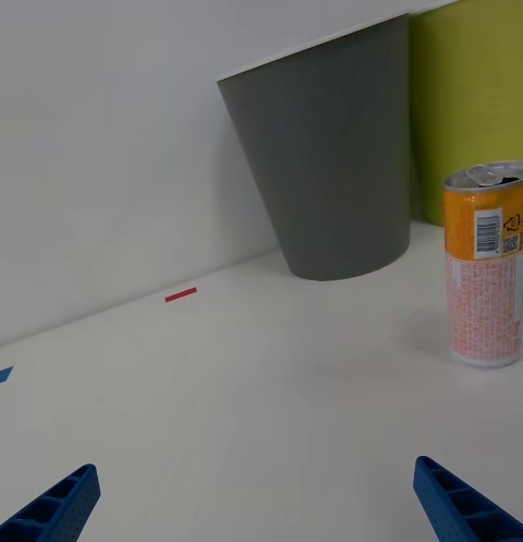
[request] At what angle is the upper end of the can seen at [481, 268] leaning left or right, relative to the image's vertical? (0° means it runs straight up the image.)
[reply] 0 degrees.
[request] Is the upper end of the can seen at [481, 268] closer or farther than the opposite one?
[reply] Closer.
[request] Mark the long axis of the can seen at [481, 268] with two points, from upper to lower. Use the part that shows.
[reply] [480, 164] and [481, 366]
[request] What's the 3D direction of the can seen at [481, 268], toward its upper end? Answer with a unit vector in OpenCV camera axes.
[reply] x=-0.27, y=-0.90, z=-0.36
